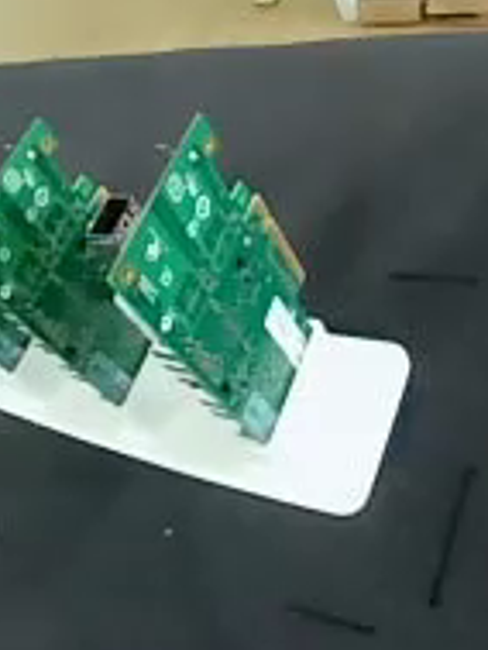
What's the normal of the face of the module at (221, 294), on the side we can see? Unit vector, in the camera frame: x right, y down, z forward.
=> [0.84, 0.15, -0.52]
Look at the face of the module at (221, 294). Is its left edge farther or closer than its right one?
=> closer
